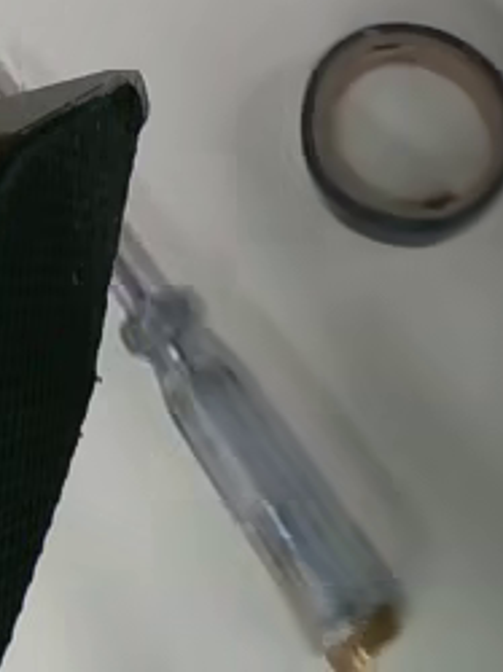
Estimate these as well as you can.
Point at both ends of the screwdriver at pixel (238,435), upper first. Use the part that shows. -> (106,233) and (383,653)
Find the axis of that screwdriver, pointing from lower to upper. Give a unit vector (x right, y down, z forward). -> x=-0.56, y=-0.78, z=0.26
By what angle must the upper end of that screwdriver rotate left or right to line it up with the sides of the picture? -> turn it right by 33 degrees
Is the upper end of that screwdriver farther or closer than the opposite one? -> farther
